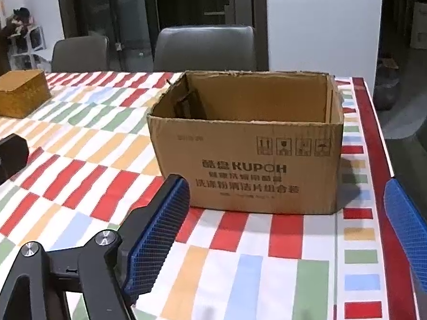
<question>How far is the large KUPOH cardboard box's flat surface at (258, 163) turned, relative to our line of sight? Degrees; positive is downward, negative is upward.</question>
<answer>41</answer>
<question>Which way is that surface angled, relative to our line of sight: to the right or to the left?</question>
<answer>Left.</answer>
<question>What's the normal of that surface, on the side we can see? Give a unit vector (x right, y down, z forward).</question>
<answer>[-0.26, 0.63, -0.73]</answer>
